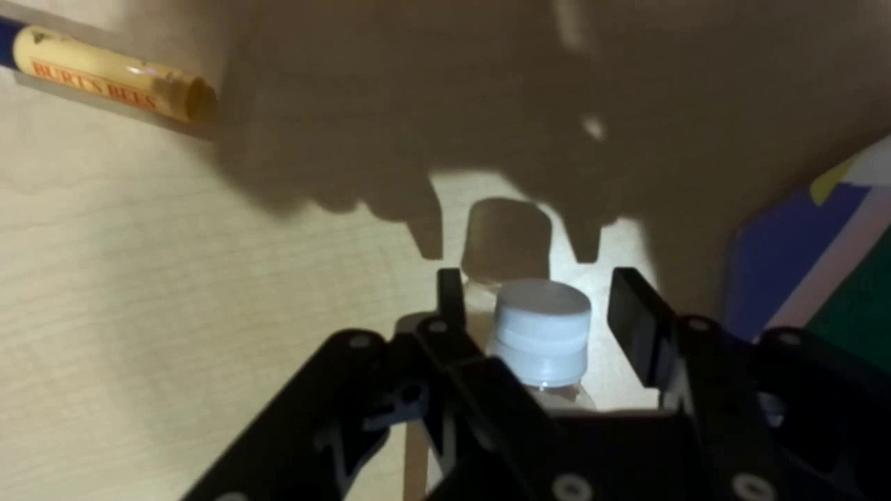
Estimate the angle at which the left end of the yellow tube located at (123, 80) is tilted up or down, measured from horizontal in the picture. up by 17 degrees
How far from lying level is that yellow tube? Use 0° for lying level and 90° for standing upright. 2 degrees
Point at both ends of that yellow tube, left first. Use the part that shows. (13, 45) and (214, 108)
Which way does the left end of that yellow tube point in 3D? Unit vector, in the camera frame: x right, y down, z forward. (-0.95, -0.28, -0.11)
